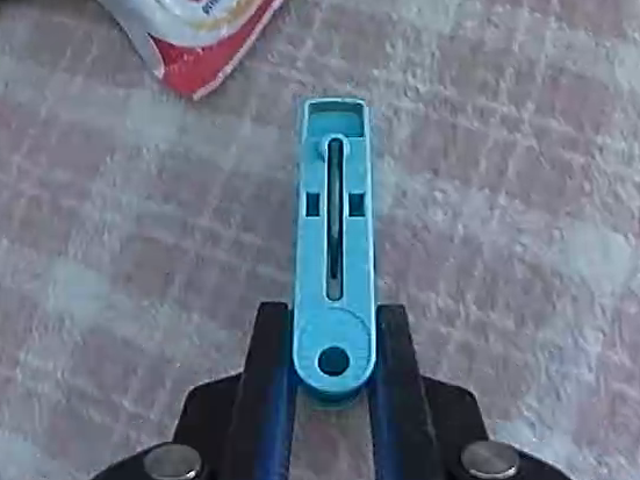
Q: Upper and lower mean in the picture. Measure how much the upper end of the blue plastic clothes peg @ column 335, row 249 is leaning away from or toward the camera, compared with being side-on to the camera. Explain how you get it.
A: Ends: upper column 337, row 97; lower column 333, row 401
Axis, lower to upper (right, down, forward): [0.02, -0.90, 0.44]
Result: away from the camera by 27 deg
